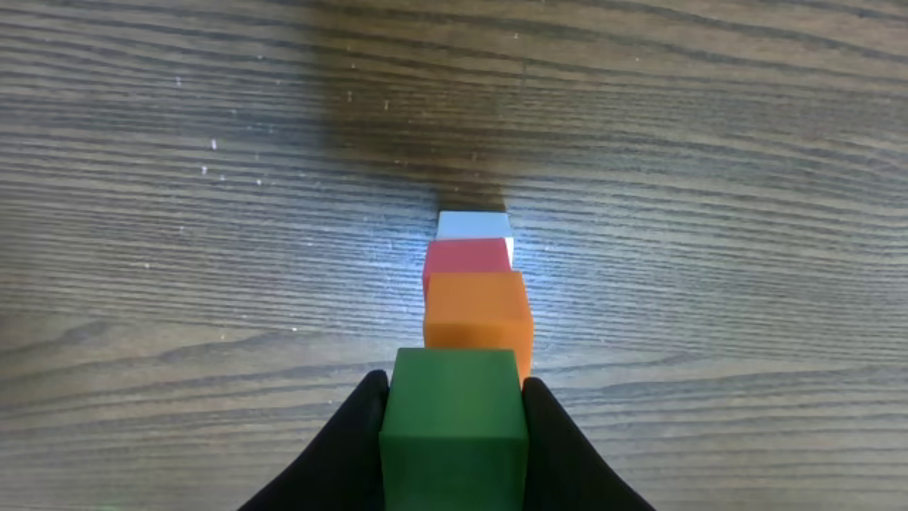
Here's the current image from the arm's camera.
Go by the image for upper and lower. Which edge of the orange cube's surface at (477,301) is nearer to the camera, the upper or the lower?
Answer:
Lower
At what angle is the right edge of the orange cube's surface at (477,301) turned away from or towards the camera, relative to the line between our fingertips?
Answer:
3° towards
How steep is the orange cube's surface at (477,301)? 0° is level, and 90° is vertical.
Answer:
83°
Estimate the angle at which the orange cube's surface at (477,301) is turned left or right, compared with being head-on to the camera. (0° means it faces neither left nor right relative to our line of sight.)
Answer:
0°
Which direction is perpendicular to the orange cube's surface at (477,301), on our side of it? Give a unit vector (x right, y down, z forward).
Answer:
(-0.02, -0.87, -0.50)
